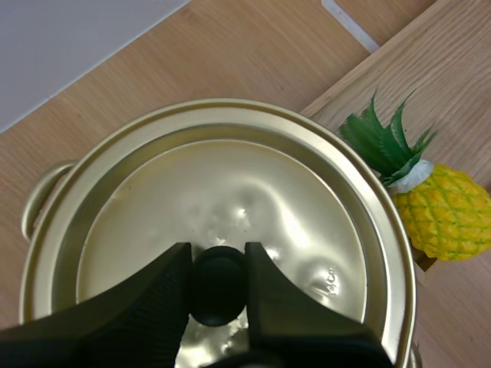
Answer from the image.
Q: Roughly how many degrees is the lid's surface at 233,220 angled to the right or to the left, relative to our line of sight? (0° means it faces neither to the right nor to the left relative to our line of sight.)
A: 3 deg left
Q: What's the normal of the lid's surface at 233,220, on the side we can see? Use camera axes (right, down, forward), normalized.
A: (-0.02, -0.11, -0.99)
